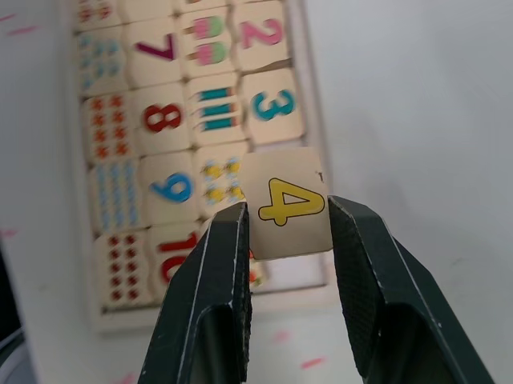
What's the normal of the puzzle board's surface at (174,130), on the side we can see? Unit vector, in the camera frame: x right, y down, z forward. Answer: (-0.06, -0.05, -1.00)
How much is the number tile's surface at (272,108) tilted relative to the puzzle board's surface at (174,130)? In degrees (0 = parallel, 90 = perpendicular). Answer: 1°
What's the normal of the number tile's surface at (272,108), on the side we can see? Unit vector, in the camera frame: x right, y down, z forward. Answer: (-0.05, -0.04, -1.00)
